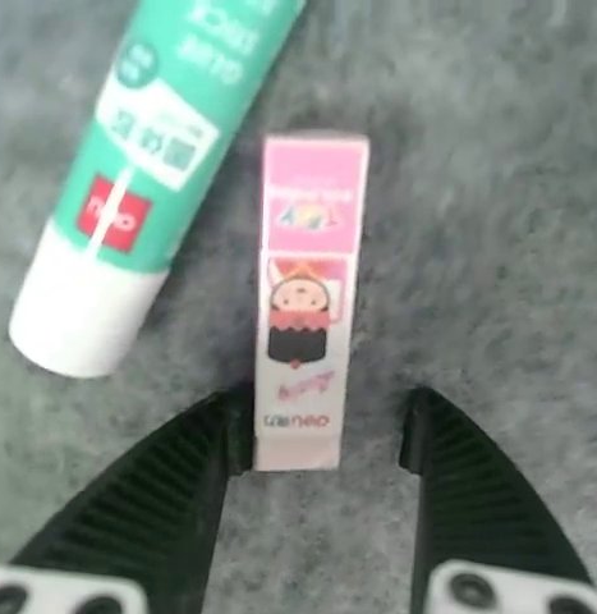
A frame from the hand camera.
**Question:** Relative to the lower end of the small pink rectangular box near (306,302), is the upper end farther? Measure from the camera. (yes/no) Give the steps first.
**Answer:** Ends: upper (316,131); lower (296,473)
Axis, lower to upper (right, down, forward): [0.05, -0.91, -0.41]
Result: no

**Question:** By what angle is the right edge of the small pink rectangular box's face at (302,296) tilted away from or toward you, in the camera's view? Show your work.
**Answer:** Normal (right, down, forward): [0.08, 0.41, -0.91]
Result: away from me by 6 degrees

